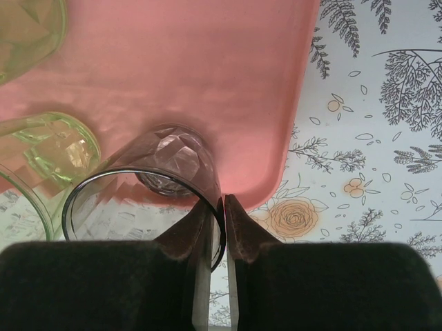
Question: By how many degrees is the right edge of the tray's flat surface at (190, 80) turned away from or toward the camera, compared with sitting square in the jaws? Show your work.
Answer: Normal (right, down, forward): [-0.05, 0.47, -0.88]
Line between the fingertips: [1.00, 0.00, -0.01]
Result: toward by 3°

